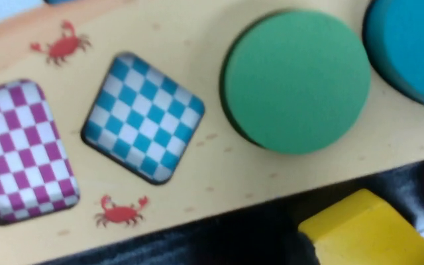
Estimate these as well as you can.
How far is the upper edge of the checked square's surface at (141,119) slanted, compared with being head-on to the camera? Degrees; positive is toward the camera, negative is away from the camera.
7
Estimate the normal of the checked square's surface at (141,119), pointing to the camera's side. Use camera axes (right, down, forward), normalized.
[0.09, 0.15, -0.98]
